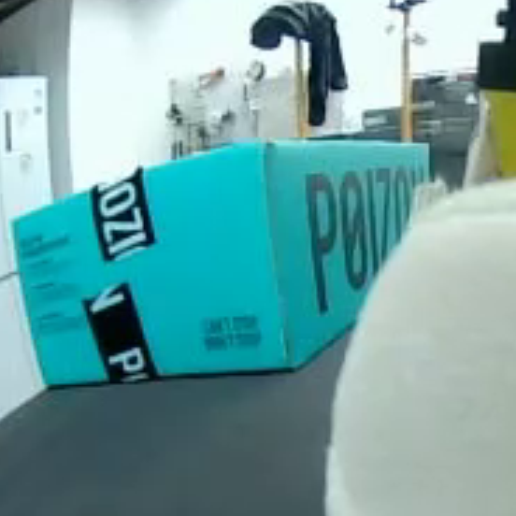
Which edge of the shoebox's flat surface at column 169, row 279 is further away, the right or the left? Left
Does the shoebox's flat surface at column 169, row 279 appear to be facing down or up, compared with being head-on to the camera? Down
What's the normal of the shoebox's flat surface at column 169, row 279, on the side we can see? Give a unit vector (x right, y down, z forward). (-0.48, 0.19, -0.86)
